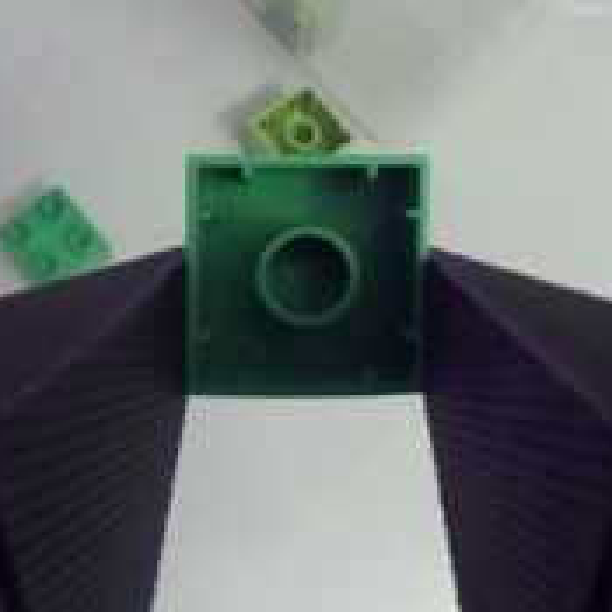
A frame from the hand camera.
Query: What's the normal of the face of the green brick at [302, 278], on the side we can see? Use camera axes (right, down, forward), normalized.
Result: x=0.06, y=0.10, z=-0.99
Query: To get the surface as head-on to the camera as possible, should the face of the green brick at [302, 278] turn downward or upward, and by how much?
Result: Turn it 4° up.
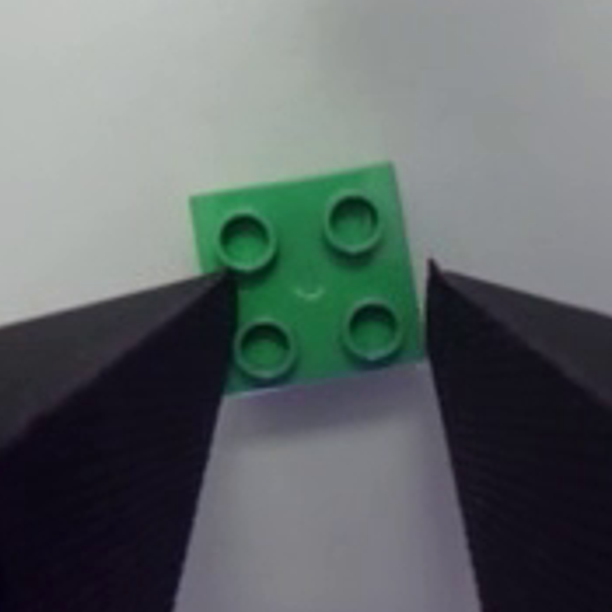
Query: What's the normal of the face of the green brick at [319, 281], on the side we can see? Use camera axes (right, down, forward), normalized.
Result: x=-0.03, y=0.16, z=-0.99
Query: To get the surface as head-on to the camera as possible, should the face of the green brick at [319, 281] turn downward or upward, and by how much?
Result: Turn it 7° up.
